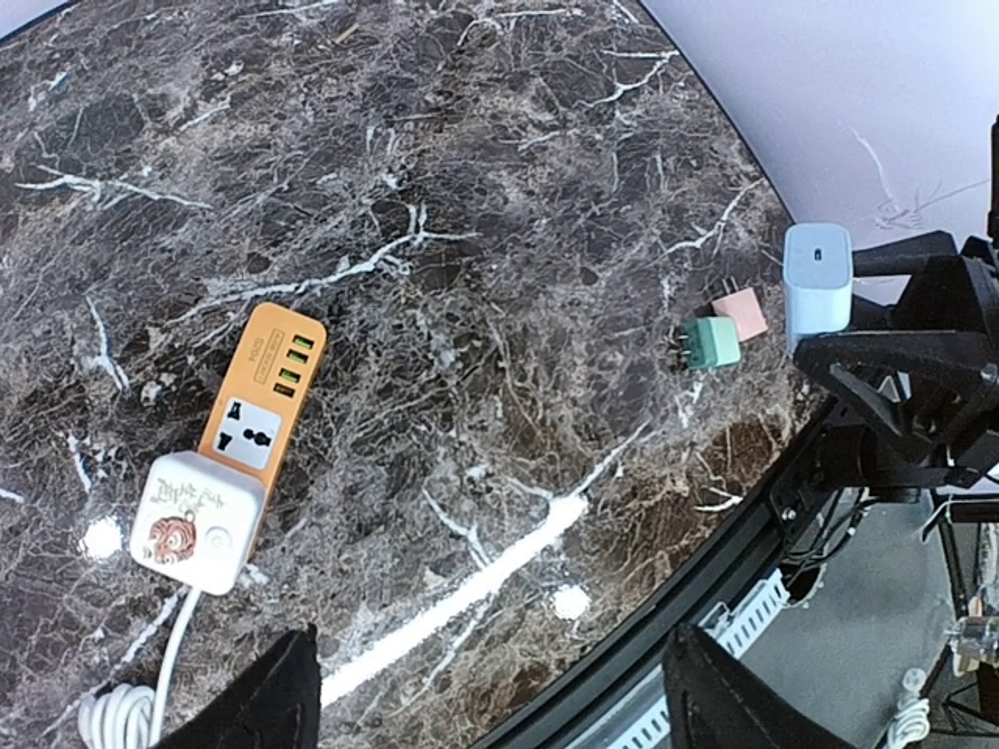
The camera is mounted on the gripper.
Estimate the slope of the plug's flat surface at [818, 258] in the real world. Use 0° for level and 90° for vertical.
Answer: 53 degrees.
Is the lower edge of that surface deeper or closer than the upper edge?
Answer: Closer.
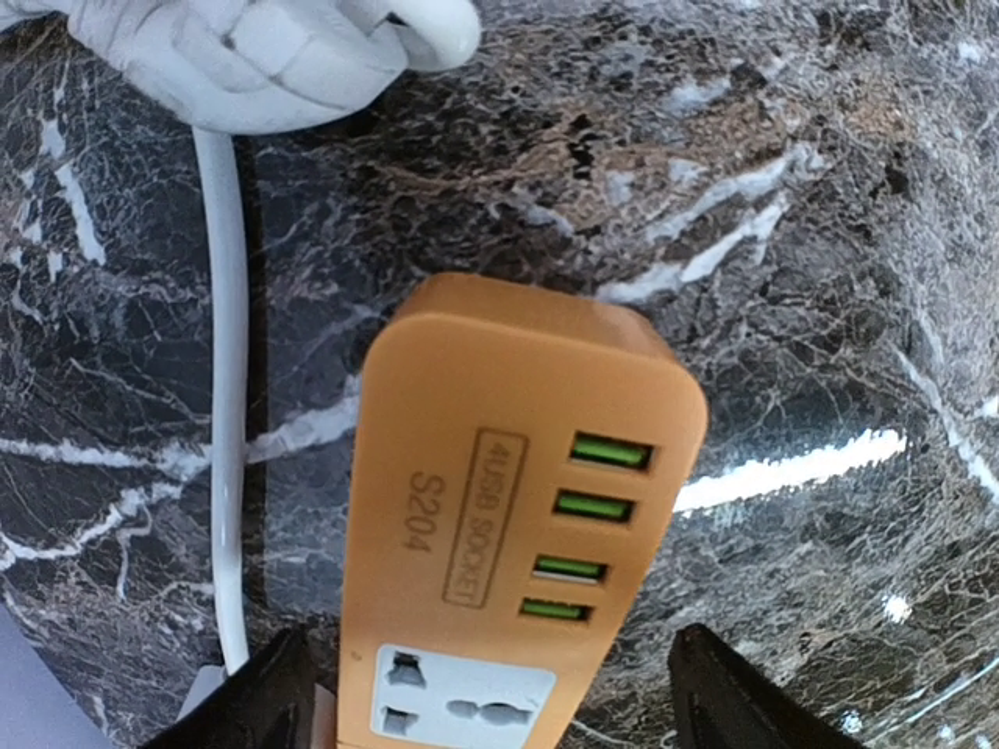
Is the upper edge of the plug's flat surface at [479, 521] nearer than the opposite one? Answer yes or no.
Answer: Yes.
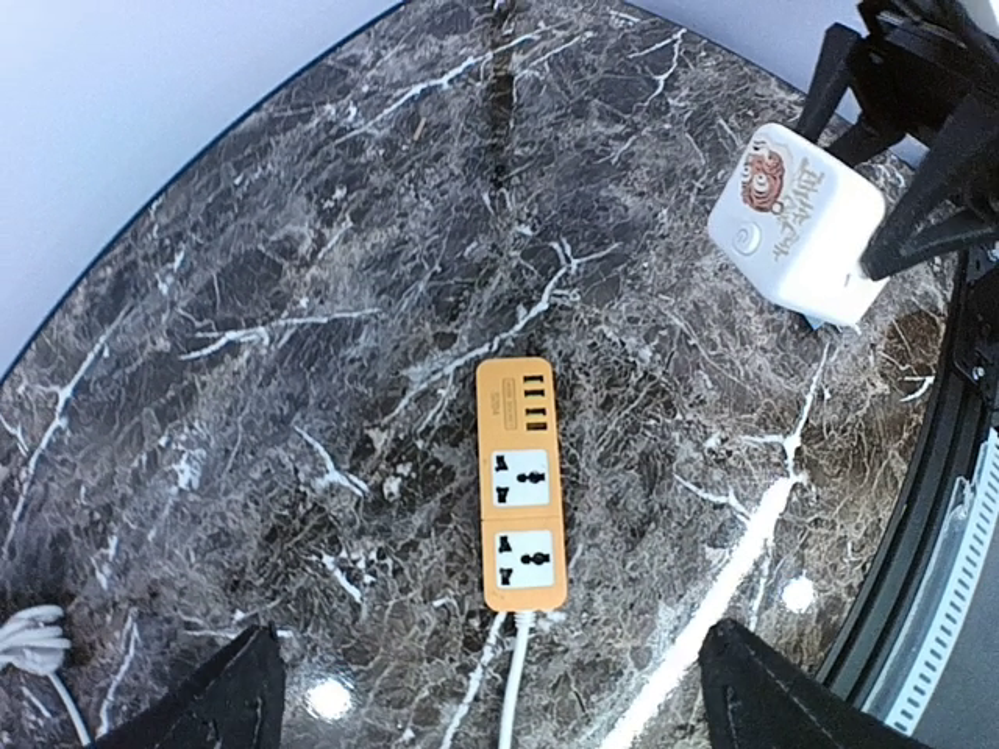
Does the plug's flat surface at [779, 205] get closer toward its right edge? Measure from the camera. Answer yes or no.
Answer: Yes.
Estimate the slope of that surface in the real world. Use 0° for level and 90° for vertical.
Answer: 67 degrees.
